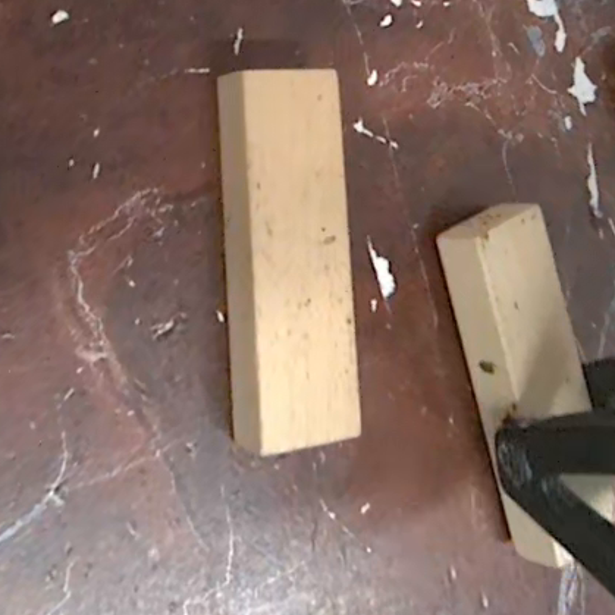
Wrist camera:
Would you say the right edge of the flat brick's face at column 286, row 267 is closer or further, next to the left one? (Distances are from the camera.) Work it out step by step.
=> Normal (right, down, forward): (0.50, 0.07, -0.86)
Result: Further
